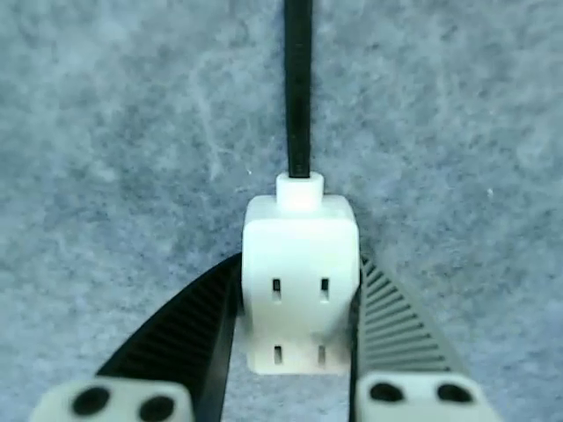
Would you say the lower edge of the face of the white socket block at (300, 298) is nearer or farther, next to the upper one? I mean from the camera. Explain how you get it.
Normal (right, down, forward): [-0.02, 0.36, -0.93]
Result: farther
